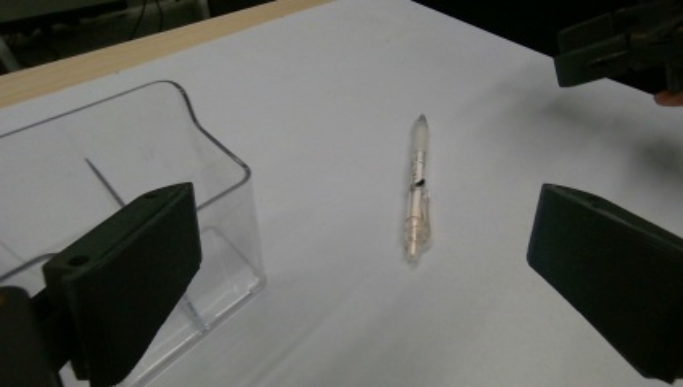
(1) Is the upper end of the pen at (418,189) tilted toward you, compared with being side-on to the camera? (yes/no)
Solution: No.
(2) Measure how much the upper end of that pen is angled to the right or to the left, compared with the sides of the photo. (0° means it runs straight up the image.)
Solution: Right by 2°.
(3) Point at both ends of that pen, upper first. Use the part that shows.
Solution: (420,115) and (416,262)
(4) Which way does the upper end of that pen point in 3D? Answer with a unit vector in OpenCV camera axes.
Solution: (0.16, -0.78, 0.61)
